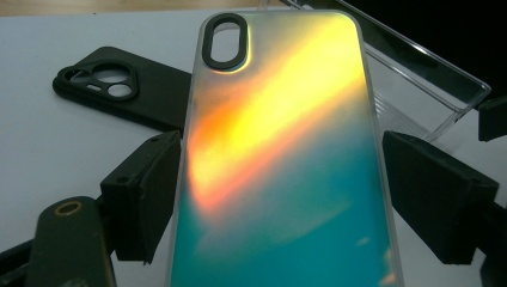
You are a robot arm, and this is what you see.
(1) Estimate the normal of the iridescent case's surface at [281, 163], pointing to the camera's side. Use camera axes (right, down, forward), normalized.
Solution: (-0.03, -0.35, -0.94)
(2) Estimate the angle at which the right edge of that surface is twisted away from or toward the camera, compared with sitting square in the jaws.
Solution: toward by 2°
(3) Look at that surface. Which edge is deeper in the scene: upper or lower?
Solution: upper
